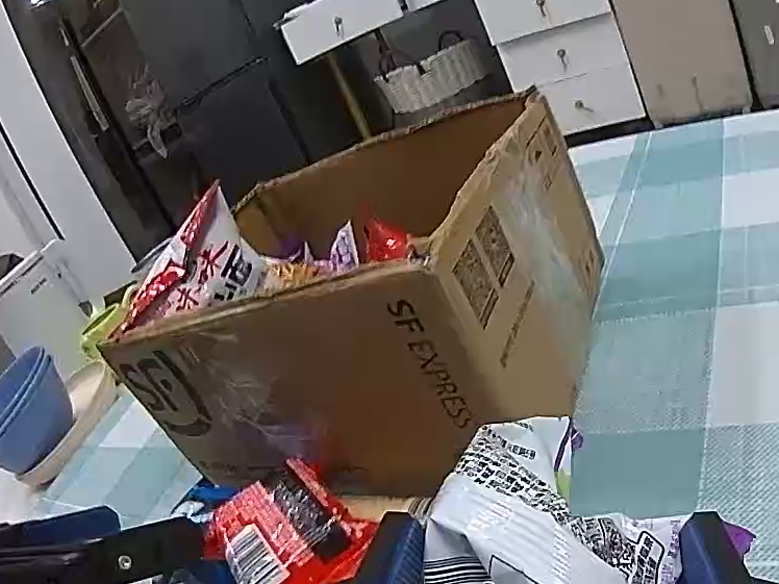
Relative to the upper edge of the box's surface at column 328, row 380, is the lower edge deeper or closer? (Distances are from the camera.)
Deeper

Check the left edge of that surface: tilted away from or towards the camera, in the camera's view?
Away

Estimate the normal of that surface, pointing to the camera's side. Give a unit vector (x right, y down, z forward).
[-0.42, 0.58, -0.70]

